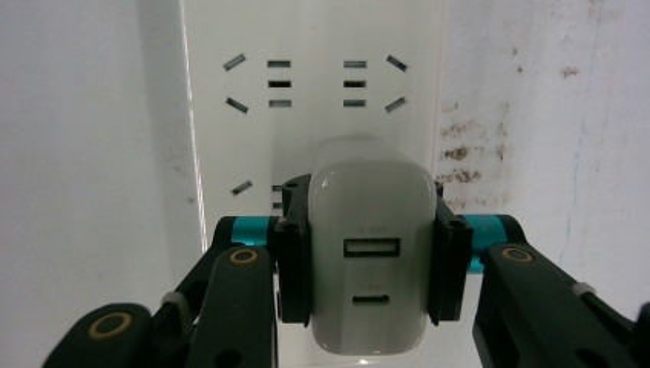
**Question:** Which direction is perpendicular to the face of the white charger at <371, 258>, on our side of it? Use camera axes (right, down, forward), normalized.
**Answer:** x=0.02, y=0.21, z=-0.98

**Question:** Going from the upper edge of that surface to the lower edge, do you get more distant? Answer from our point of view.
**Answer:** yes

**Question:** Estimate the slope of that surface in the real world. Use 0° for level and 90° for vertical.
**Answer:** 4 deg

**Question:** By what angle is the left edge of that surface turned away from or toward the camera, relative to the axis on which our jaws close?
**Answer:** 1 deg toward

